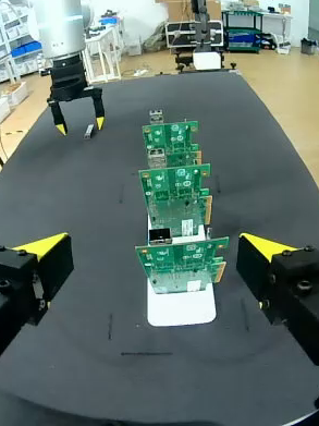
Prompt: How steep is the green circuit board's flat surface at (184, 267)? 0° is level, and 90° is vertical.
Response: 88 degrees

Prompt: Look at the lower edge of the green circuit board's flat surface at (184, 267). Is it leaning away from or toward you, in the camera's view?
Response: Away

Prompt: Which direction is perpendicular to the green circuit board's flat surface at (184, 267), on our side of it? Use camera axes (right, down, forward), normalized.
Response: (0.01, 0.82, -0.57)

